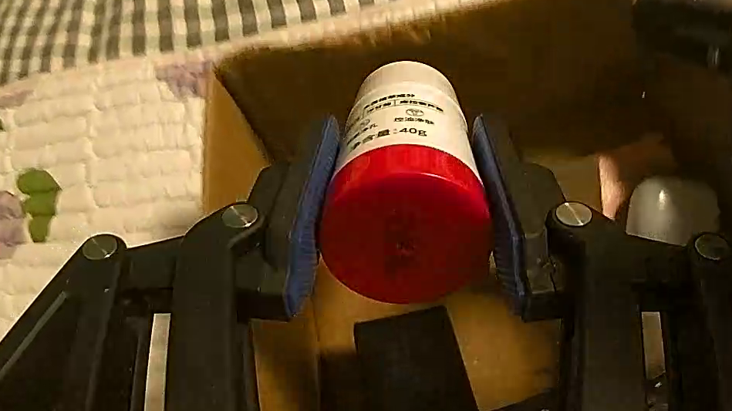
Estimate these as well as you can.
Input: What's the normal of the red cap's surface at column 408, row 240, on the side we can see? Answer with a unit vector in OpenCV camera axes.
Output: [-0.07, 0.65, -0.76]
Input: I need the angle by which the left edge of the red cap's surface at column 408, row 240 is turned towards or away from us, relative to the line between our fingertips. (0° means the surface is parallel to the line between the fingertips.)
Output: Away by 1°
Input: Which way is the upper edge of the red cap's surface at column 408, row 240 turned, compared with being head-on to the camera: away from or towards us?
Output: Towards
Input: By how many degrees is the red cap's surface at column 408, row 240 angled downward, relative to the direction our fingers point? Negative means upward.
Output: 1
